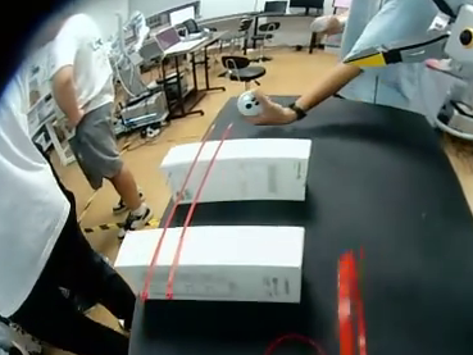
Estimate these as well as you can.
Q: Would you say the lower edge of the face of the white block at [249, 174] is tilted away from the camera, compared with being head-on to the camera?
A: yes
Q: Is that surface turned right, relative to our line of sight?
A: no
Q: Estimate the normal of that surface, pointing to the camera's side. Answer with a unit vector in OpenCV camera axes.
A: x=-0.19, y=0.64, z=-0.74
